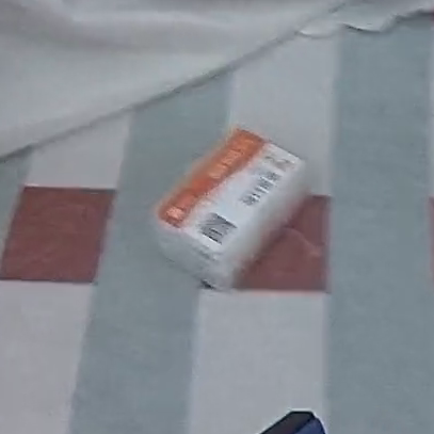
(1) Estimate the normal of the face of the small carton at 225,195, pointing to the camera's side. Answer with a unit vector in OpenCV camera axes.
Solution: x=-0.09, y=-0.61, z=-0.79
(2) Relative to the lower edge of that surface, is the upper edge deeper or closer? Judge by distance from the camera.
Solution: Deeper
